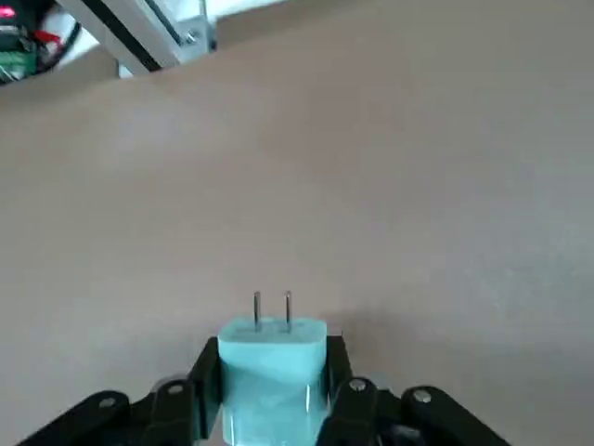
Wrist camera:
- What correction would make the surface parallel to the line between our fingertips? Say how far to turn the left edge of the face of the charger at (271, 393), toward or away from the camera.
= turn it toward the camera by 4 degrees
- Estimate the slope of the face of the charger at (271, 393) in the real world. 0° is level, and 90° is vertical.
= 23 degrees
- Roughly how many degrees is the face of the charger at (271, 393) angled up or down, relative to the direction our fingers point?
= down by 1 degree
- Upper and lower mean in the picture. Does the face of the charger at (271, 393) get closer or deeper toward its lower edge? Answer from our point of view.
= deeper
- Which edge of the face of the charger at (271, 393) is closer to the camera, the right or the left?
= the right edge
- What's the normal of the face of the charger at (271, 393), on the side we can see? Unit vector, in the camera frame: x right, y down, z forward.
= [-0.07, 0.13, -0.99]
